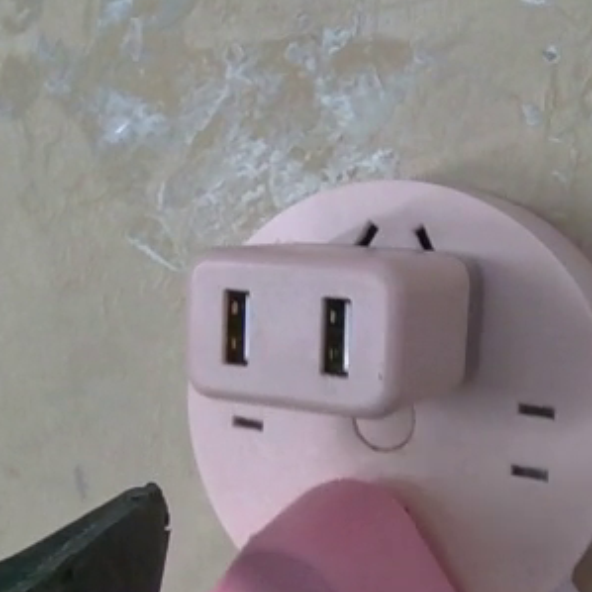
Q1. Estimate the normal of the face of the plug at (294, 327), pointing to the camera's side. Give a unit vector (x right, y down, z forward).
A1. [-0.48, 0.05, -0.87]

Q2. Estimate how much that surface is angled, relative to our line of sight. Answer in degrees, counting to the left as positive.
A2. 29

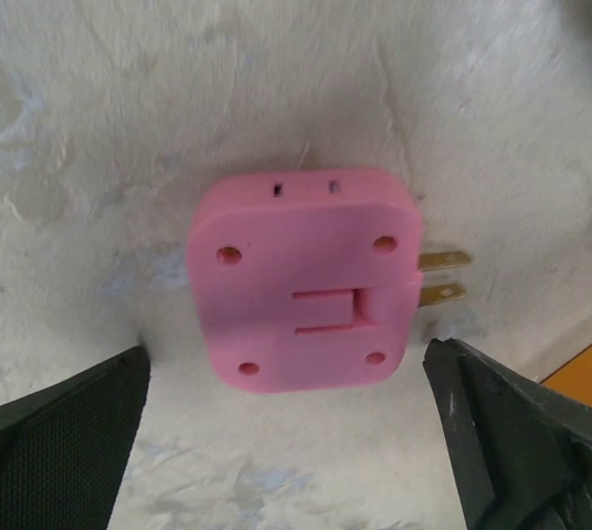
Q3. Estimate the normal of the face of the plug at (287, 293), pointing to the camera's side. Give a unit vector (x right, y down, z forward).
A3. [0.04, 0.61, -0.79]

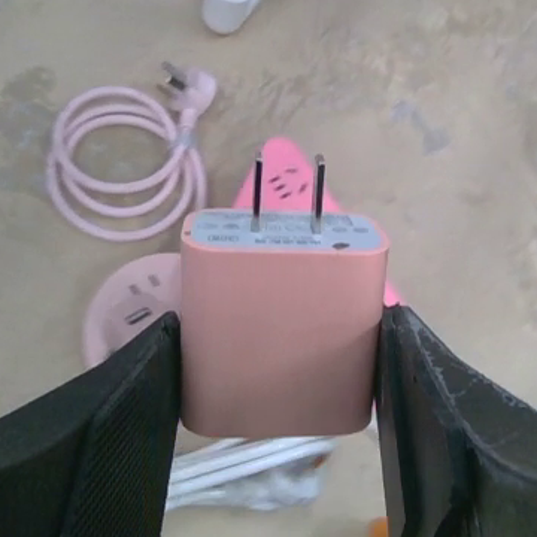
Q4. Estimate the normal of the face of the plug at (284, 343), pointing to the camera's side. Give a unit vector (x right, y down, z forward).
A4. [0.02, 0.33, -0.94]

